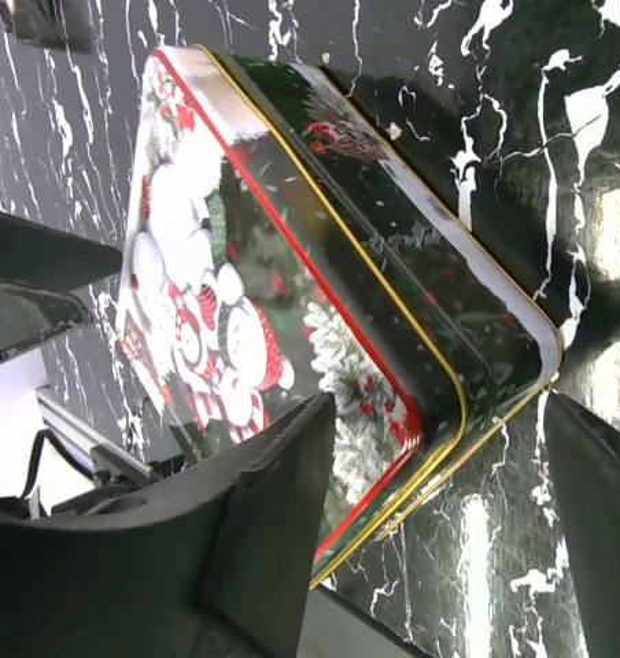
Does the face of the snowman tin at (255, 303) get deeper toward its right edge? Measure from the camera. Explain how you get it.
Normal (right, down, forward): (-0.81, 0.24, -0.54)
Result: no

